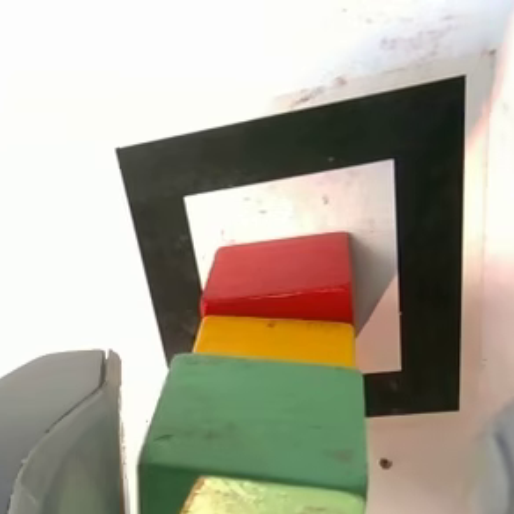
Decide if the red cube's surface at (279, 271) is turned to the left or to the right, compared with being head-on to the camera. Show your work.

Normal (right, down, forward): [-0.13, -0.91, -0.38]
Result: Left

